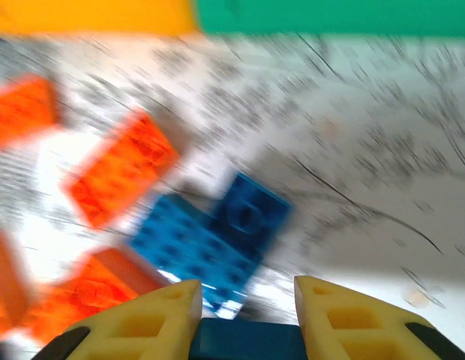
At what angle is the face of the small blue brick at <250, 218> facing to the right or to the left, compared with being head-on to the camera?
19 degrees to the left.
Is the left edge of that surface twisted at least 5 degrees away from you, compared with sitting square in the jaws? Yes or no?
Yes.
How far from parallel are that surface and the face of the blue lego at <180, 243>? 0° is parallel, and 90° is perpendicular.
6 degrees.
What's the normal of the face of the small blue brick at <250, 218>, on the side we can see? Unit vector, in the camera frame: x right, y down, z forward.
[-0.38, 0.01, -0.92]
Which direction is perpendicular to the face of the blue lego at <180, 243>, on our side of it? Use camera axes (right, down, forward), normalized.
[-0.29, -0.01, -0.96]
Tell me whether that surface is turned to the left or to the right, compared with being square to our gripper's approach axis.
To the left.
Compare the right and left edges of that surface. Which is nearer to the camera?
The right edge.
